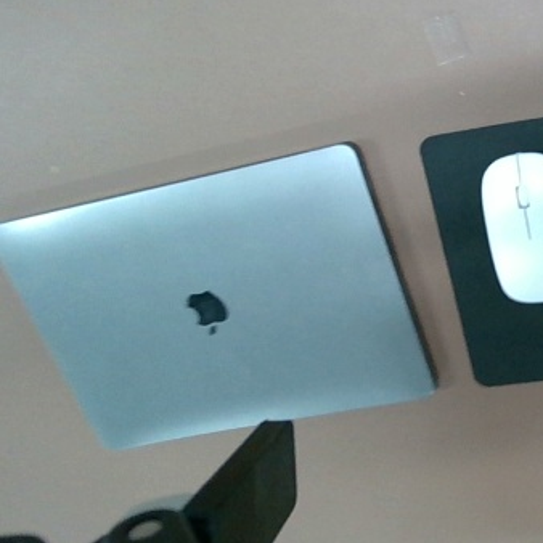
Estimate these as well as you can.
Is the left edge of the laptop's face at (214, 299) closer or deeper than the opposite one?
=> Deeper
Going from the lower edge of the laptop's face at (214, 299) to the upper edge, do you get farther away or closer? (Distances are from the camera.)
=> Closer
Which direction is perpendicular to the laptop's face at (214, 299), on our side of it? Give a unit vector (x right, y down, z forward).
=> x=-0.41, y=0.42, z=-0.81
